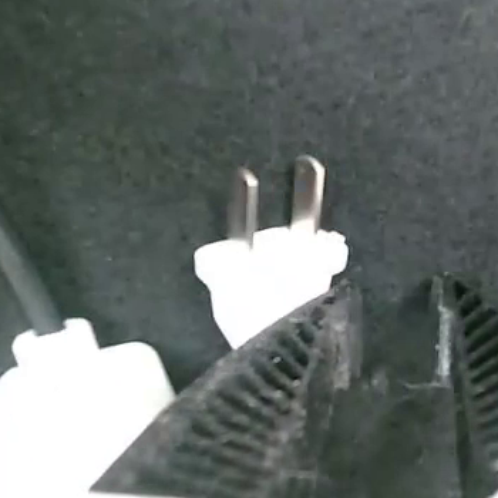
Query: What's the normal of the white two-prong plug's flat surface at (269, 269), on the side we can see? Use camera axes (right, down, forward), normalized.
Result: x=-0.01, y=0.36, z=-0.93
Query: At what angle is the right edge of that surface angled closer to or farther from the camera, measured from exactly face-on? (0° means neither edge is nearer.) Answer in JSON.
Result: {"direction": "farther", "degrees": 1}
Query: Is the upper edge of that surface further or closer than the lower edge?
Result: Closer.
